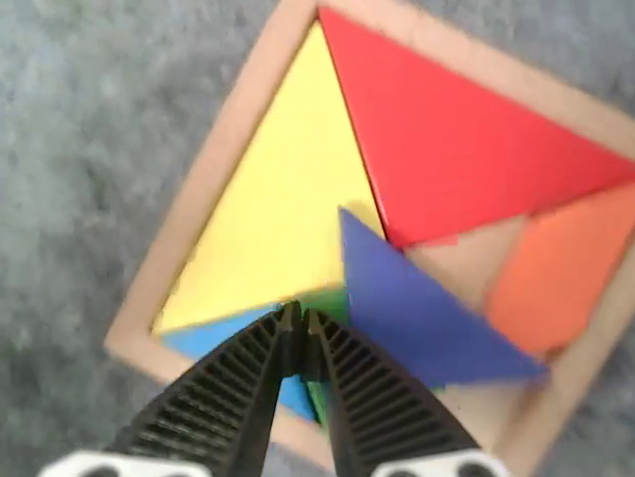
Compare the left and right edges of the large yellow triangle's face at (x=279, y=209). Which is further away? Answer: Left.
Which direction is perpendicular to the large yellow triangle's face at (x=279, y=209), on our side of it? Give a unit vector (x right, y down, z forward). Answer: (-0.10, 0.05, -0.99)
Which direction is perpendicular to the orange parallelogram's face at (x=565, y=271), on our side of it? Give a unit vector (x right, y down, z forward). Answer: (-0.07, 0.05, -1.00)
